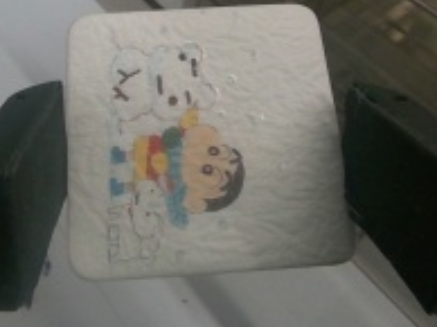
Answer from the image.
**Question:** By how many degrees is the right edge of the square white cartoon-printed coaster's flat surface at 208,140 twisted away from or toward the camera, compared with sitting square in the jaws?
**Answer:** Toward by 1 degree

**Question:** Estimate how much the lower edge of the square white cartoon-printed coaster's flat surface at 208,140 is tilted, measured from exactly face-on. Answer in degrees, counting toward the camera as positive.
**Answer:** 13

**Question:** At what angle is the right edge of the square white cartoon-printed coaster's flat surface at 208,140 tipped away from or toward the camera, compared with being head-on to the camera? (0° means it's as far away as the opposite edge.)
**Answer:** Away by 5 degrees

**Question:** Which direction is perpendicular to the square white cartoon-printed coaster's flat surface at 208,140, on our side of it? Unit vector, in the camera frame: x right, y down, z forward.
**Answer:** (0.11, -0.18, -0.98)

